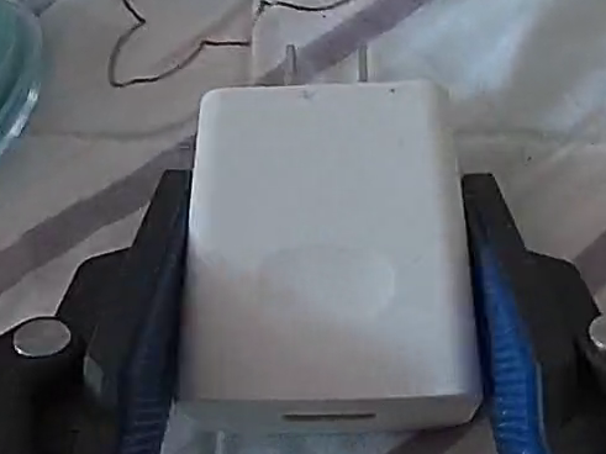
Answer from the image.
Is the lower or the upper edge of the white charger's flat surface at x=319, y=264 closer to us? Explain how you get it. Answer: Normal (right, down, forward): x=-0.10, y=-0.45, z=-0.88
Result: the lower edge
